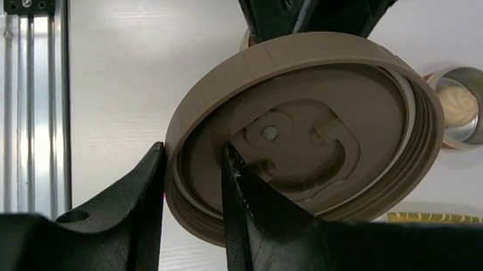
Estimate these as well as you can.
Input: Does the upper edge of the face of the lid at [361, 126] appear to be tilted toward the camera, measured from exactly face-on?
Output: yes
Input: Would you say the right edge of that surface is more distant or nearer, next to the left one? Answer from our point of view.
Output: more distant
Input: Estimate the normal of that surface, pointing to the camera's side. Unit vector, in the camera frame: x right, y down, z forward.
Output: x=0.16, y=0.66, z=-0.73
